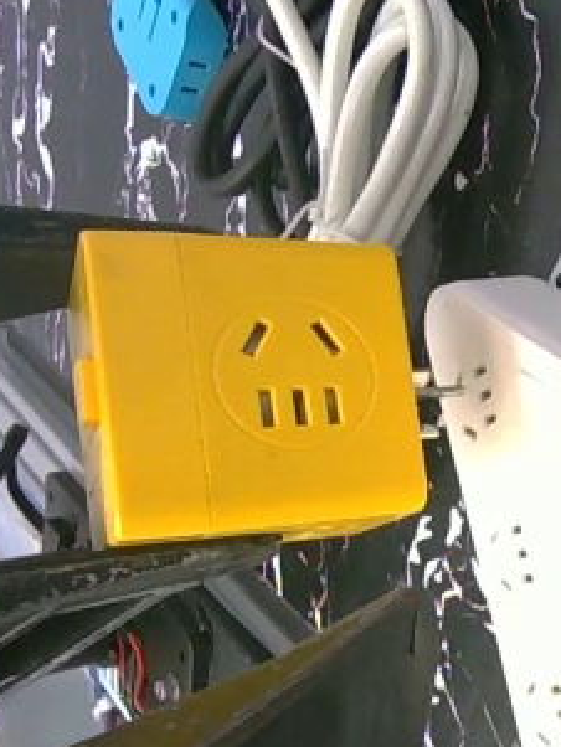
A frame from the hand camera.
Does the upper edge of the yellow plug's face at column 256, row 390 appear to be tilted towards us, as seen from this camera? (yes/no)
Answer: No
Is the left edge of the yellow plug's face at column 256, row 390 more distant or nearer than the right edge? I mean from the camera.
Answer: Nearer
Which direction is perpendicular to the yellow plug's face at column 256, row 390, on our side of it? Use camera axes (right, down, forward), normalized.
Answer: x=0.21, y=-0.22, z=-0.95
